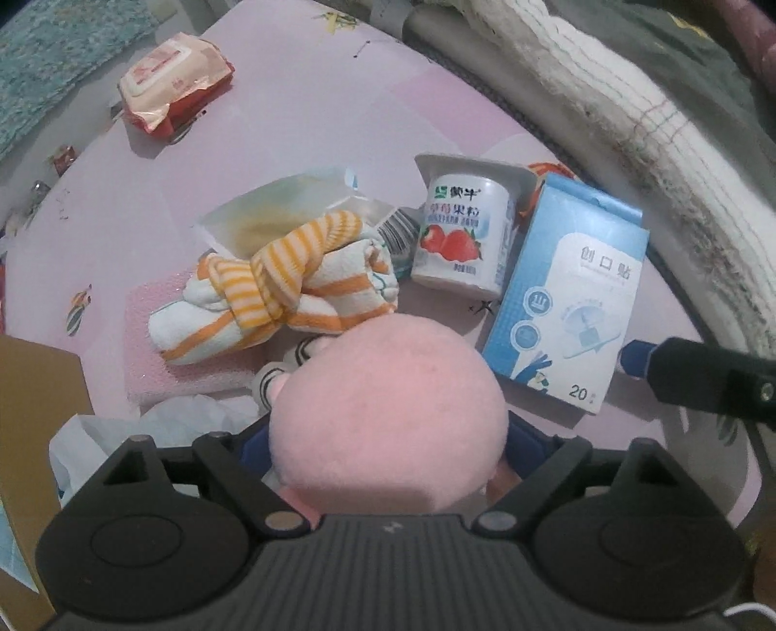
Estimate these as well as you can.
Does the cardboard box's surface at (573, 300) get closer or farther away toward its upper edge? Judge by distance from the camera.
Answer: Farther away
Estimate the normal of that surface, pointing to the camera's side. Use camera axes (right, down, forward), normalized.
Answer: x=-0.16, y=-0.11, z=-0.98
